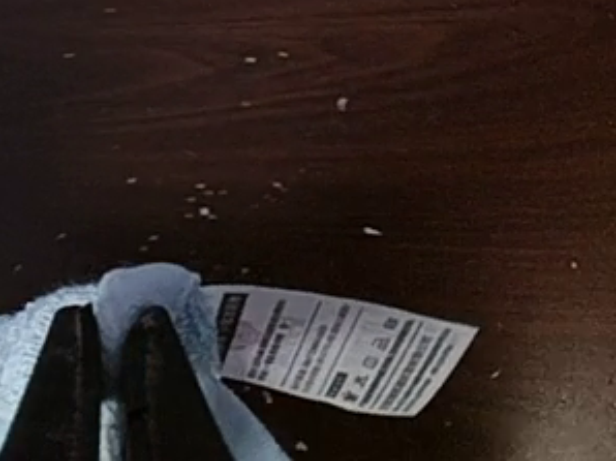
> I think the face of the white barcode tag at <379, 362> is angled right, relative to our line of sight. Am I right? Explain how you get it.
Normal (right, down, forward): x=-0.42, y=-0.04, z=-0.91
Result: no
